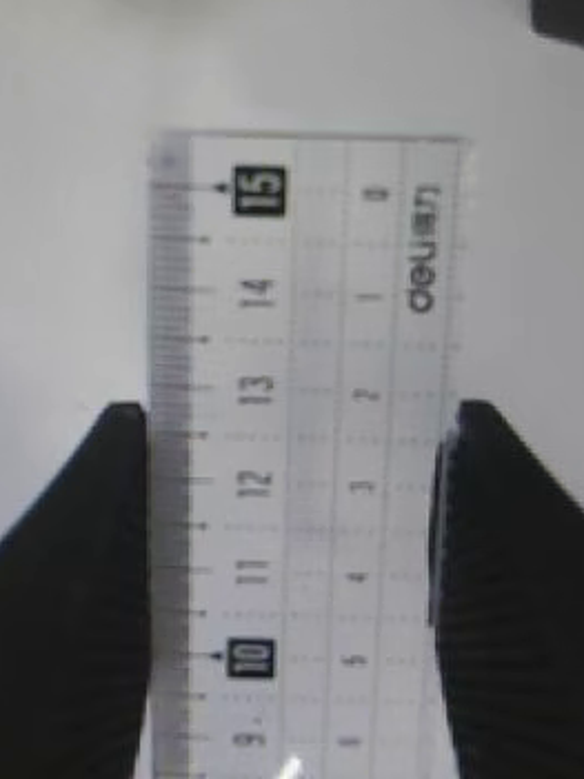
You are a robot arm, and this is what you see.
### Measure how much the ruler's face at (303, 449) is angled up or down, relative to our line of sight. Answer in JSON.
{"direction": "down", "degrees": 22}

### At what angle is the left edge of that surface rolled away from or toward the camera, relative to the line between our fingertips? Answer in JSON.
{"direction": "away", "degrees": 3}

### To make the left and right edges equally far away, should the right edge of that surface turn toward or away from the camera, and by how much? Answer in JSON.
{"turn": "away", "degrees": 1}

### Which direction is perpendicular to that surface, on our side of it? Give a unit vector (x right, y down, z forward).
x=-0.03, y=0.32, z=-0.95

